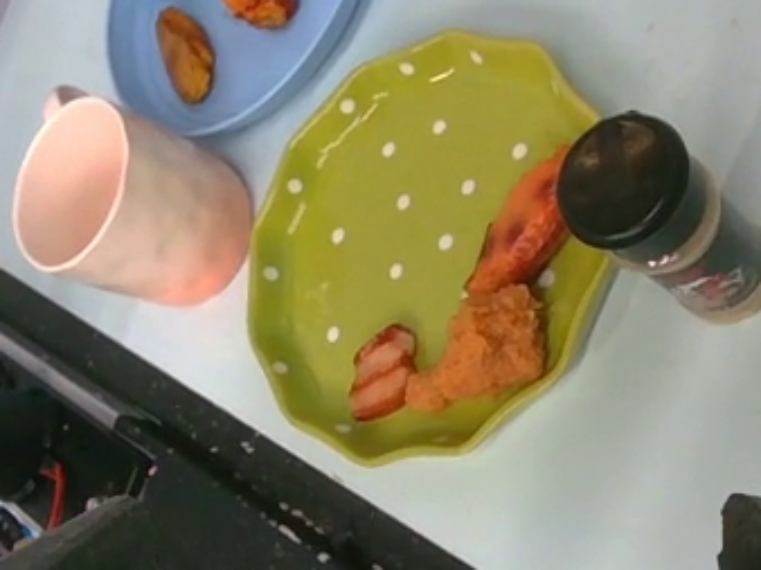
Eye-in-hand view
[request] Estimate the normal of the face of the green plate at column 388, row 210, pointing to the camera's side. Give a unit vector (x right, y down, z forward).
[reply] x=-0.59, y=-0.24, z=-0.77
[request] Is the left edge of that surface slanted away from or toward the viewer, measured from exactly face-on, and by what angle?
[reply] 38 degrees away.
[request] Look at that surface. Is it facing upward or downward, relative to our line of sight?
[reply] Up.
